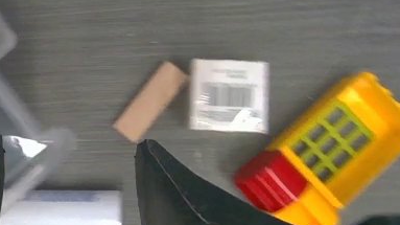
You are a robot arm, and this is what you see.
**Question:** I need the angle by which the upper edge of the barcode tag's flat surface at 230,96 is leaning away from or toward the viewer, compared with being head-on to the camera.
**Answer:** away by 4 degrees

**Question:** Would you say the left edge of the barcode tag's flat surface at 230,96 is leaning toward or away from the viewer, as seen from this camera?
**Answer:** toward

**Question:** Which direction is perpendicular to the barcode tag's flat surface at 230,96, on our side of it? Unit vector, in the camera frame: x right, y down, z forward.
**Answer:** (0.14, -0.04, -0.99)

